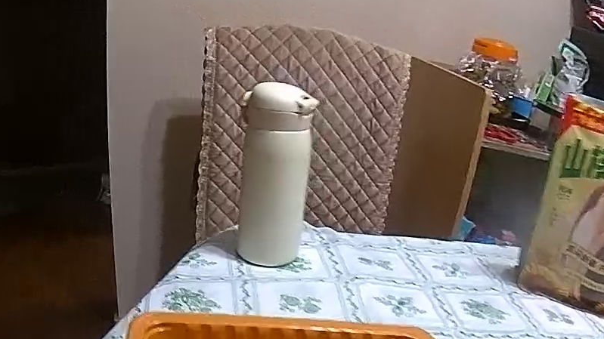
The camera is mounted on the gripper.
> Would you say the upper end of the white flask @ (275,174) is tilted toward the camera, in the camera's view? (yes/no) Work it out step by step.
Ends: upper (283,82); lower (267,266)
Axis, lower to upper (right, down, forward): [0.10, -0.95, -0.30]
Result: yes
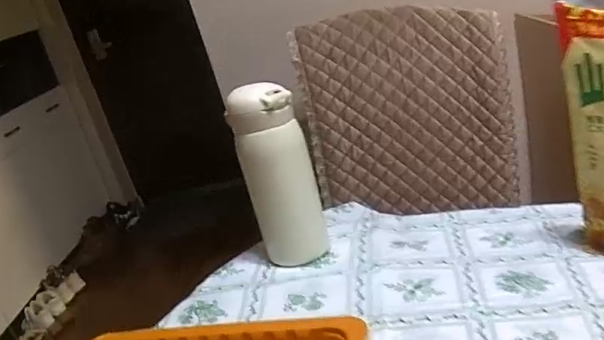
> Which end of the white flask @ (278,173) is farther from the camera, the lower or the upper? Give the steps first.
Ends: lower (301,265); upper (253,83)
Axis, upper to lower (right, down, forward): [0.21, 0.93, 0.31]
Result: the lower end
